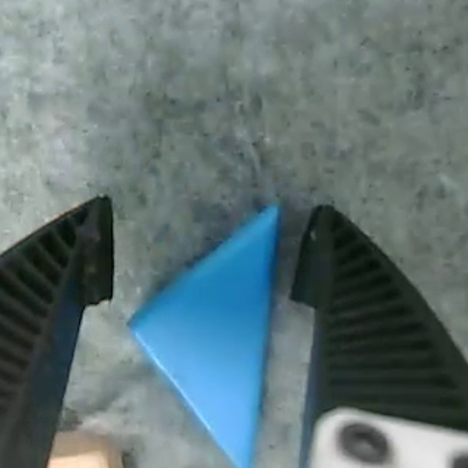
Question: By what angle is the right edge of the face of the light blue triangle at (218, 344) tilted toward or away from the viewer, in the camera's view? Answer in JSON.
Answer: {"direction": "away", "degrees": 2}

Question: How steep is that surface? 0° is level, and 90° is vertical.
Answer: 10 degrees

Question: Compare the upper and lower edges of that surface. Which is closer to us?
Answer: The upper edge

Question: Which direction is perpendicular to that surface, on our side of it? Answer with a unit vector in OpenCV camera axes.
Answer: x=0.05, y=0.11, z=-0.99

